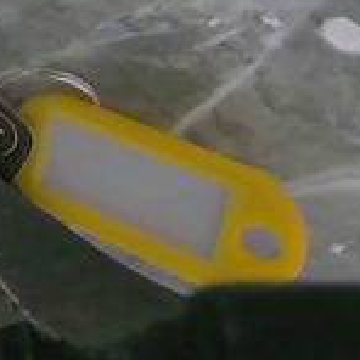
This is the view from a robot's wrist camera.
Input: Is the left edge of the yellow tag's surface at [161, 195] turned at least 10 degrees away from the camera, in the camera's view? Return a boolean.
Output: true
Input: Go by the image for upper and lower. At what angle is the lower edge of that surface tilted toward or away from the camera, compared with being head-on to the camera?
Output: 23 degrees away
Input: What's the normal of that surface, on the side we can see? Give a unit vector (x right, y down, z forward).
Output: [-0.31, 0.36, -0.88]
